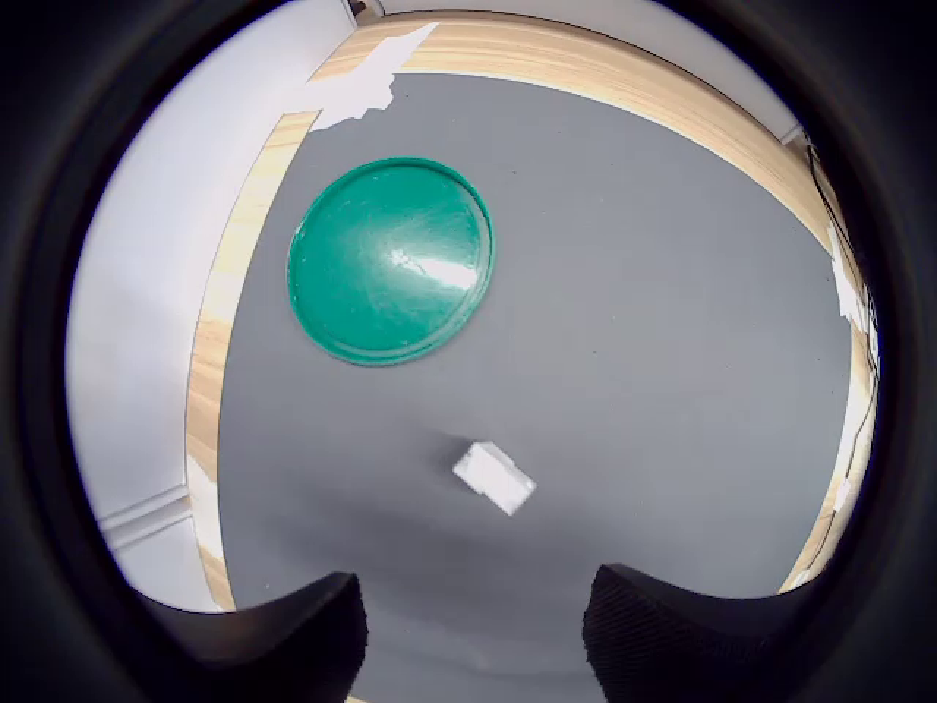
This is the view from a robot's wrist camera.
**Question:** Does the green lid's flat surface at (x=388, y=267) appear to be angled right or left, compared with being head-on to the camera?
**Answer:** Left.

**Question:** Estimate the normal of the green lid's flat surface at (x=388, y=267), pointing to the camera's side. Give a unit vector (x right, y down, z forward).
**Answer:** x=-0.09, y=-0.06, z=-0.99

